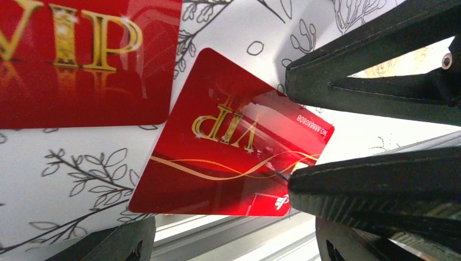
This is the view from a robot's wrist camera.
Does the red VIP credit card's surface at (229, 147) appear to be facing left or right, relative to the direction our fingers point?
right

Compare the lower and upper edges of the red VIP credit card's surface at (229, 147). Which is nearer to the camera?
upper

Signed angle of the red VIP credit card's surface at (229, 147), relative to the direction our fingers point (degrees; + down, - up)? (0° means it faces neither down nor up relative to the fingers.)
4

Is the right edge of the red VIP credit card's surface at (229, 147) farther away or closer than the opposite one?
farther away

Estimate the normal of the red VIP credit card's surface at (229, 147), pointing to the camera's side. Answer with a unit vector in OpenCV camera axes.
[0.54, 0.40, -0.74]

